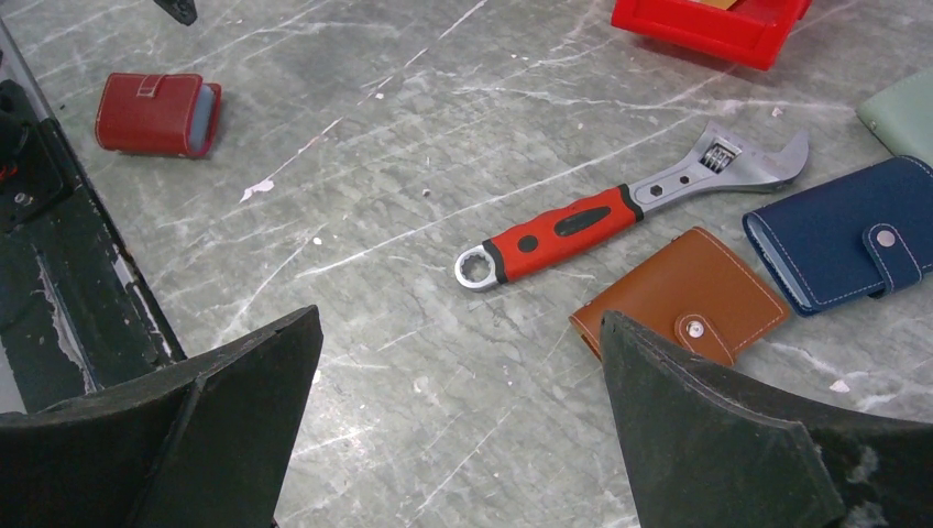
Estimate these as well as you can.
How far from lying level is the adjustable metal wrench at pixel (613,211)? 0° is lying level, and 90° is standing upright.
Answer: 1°
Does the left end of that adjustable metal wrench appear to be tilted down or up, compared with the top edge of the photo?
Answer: down
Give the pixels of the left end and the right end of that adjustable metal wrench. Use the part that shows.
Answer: (458,282) and (804,125)
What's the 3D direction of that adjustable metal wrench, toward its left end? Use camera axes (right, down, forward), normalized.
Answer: (-0.91, 0.41, 0.03)
